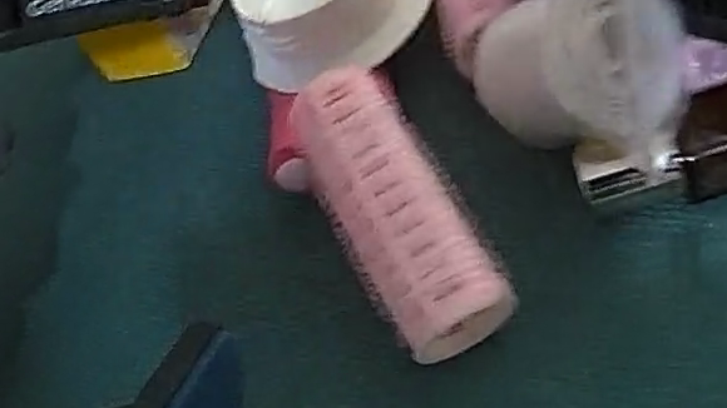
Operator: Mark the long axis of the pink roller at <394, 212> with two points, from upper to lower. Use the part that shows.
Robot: <323, 74> and <467, 348>
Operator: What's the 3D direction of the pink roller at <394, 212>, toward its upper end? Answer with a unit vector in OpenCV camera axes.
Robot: (-0.39, -0.79, 0.48)
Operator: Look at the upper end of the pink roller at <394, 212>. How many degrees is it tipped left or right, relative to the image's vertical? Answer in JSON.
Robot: {"direction": "left", "degrees": 28}
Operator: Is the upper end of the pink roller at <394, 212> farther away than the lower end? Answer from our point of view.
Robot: yes
